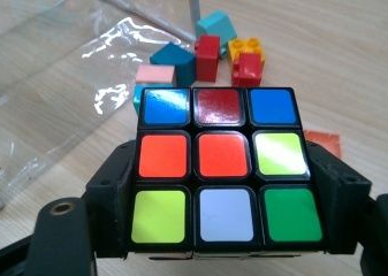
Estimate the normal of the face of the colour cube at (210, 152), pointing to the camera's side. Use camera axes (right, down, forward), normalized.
x=-0.02, y=-0.48, z=-0.88

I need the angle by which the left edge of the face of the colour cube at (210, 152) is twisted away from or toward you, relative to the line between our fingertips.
Away by 1°.

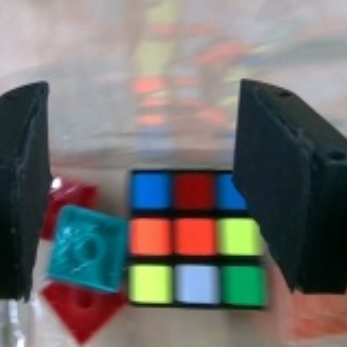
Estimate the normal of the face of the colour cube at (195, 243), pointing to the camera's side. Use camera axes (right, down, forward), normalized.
x=0.05, y=-0.10, z=-0.99

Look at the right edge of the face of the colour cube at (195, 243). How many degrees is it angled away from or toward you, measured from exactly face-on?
Away by 5°.

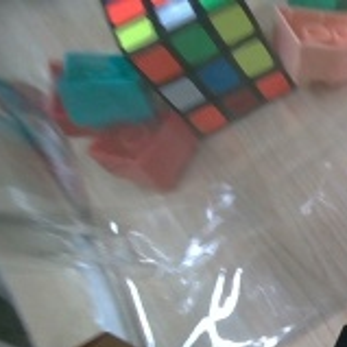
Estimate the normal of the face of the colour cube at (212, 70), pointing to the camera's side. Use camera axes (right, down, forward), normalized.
x=0.20, y=0.68, z=-0.70

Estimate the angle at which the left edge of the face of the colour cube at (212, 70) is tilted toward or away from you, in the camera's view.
Toward by 16°.

